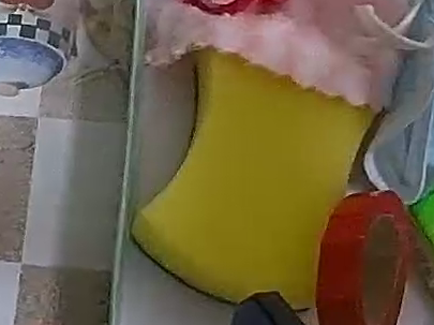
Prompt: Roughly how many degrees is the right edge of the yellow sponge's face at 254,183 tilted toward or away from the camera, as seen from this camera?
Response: 15° away

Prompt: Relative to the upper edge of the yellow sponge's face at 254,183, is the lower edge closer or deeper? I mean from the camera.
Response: closer

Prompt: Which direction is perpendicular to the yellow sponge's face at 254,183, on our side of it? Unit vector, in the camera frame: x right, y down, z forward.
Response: [0.18, -0.34, -0.92]

